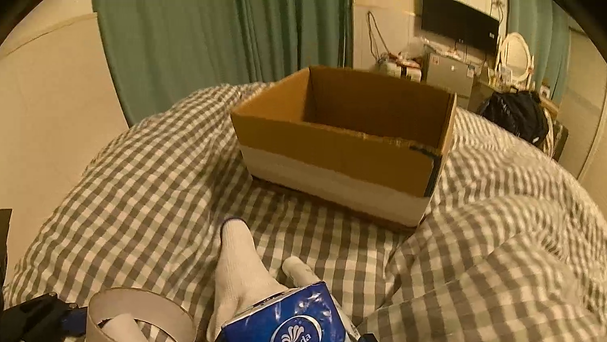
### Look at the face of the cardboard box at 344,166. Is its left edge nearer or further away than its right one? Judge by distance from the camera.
Further away.

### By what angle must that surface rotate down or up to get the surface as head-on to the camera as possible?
Turn it up by 37°.

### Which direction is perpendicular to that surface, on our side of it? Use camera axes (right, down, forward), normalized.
[-0.48, 0.58, -0.66]

